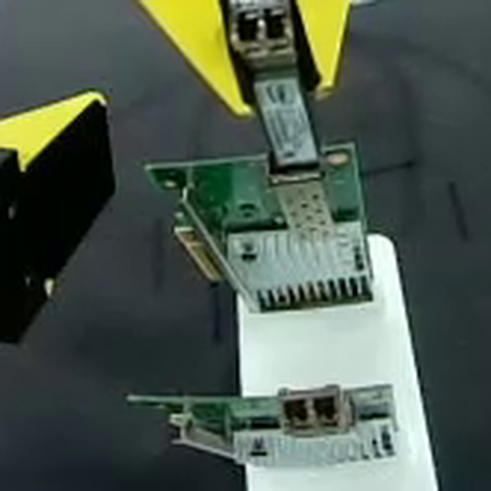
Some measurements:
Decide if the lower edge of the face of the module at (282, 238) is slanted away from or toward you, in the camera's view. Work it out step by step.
Normal (right, down, forward): (0.03, 0.90, -0.44)
Result: away from me
